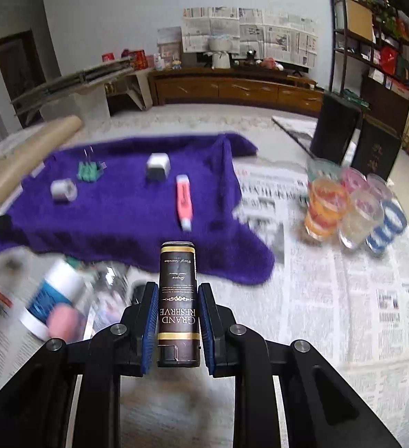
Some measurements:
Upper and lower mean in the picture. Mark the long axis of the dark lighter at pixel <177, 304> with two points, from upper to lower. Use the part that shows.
<176, 241> and <178, 367>
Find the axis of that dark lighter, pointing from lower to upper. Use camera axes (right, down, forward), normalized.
[-0.09, -0.78, 0.62]
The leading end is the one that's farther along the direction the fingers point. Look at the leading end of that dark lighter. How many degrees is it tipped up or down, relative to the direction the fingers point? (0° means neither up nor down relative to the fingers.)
Up by 39 degrees.
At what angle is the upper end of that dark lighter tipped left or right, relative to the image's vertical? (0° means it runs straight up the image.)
Left by 1 degree.
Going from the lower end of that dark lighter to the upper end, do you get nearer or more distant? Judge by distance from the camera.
More distant.
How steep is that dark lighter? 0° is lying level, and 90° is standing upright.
3 degrees.
